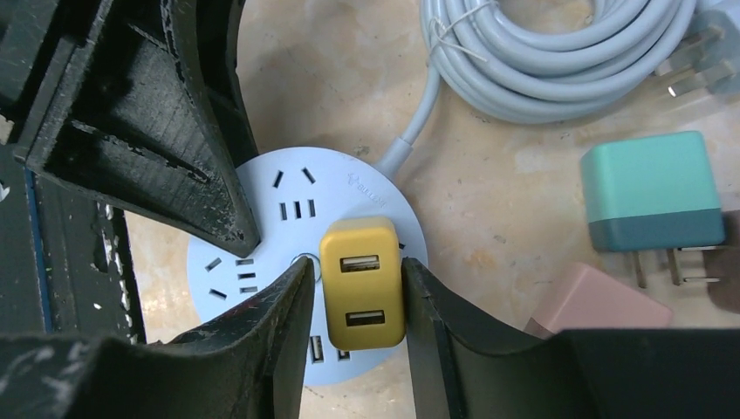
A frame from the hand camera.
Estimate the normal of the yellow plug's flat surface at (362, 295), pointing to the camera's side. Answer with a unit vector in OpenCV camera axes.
x=-0.04, y=0.10, z=-0.99

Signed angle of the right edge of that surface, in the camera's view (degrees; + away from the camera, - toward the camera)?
-3

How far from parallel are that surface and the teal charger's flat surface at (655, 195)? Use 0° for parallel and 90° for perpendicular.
18°

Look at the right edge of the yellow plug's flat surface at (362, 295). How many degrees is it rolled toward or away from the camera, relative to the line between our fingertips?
toward the camera by 3°

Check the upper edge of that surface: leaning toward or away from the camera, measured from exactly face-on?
toward the camera

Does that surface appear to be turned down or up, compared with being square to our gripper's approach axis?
up

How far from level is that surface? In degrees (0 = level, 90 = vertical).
16°

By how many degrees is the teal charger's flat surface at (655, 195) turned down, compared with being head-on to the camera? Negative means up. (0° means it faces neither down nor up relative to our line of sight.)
-9

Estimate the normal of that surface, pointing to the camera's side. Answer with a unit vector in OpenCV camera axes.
x=-0.26, y=-0.11, z=-0.96

